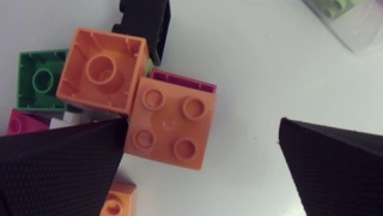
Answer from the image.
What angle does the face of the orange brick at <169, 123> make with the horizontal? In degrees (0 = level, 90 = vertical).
4°.

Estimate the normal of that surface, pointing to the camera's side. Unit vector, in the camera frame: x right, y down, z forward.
x=-0.03, y=-0.03, z=-1.00

